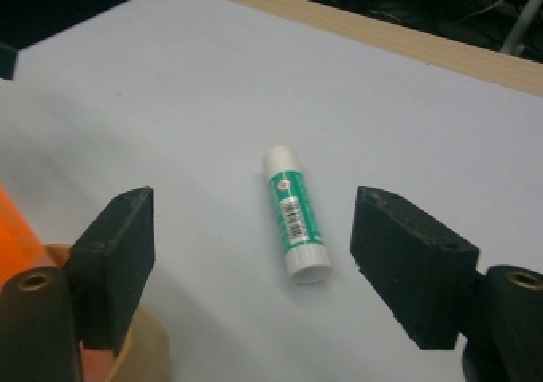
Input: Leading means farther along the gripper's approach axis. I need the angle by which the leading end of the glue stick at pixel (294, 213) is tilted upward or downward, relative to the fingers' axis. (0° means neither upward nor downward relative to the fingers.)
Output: Up by 33°
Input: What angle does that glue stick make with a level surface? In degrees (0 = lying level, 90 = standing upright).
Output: 1°
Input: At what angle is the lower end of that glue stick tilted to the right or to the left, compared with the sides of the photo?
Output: Right by 15°
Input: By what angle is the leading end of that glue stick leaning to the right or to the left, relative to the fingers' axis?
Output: Left by 6°
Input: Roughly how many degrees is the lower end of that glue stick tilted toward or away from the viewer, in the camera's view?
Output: Toward by 34°
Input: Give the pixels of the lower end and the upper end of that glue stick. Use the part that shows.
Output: (313, 283) and (276, 147)
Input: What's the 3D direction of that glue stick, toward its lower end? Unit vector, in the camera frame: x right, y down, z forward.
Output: [0.18, 0.77, -0.61]
